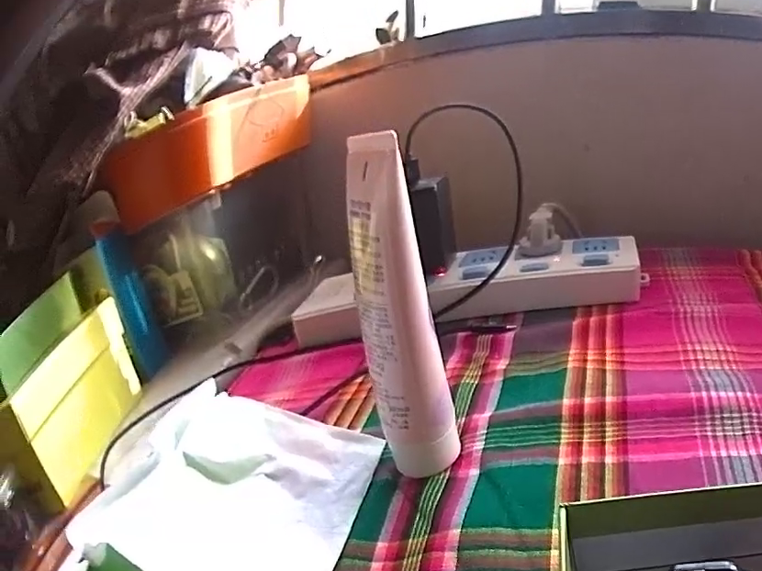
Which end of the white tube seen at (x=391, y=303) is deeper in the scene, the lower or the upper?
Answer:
the lower end
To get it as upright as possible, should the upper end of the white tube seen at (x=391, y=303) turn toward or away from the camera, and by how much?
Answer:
turn it 3° toward the camera
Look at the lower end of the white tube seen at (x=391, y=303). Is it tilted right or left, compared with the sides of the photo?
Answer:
right
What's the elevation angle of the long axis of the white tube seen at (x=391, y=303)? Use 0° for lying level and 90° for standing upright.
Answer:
87°
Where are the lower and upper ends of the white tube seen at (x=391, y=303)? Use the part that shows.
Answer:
(x=434, y=473) and (x=368, y=132)
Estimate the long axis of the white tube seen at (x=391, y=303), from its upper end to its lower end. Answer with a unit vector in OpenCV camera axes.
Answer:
x=0.24, y=0.94, z=0.26
